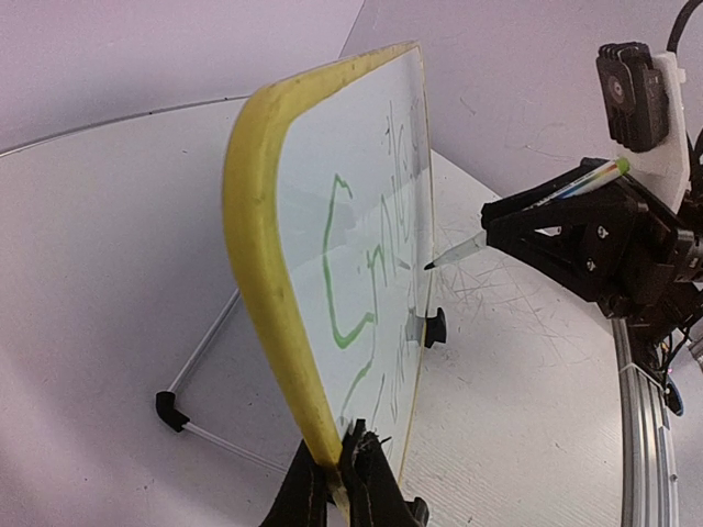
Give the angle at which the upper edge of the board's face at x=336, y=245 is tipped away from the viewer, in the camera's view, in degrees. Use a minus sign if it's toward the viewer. -2
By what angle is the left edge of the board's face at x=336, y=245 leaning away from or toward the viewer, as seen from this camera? 71° toward the viewer
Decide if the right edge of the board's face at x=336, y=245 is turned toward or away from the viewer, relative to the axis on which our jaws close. away from the viewer
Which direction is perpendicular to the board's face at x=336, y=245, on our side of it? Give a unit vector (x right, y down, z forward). [0.96, 0.02, -0.28]
